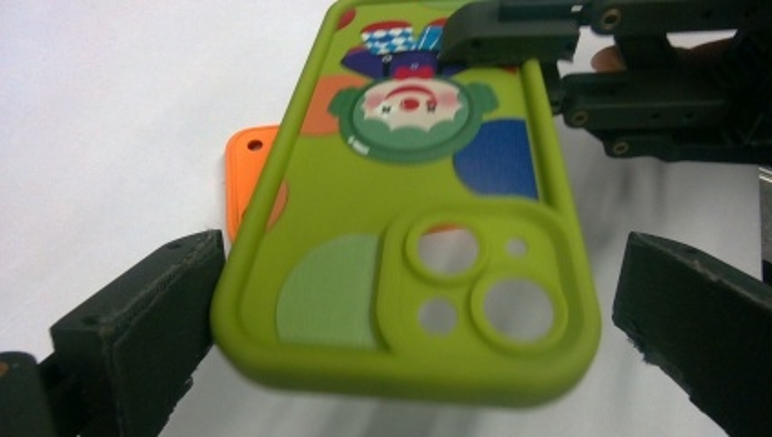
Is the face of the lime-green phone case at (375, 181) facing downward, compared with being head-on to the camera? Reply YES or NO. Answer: NO
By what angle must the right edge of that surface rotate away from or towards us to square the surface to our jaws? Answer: Turn it 5 degrees away from us.
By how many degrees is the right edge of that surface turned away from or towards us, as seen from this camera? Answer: 8 degrees towards us.
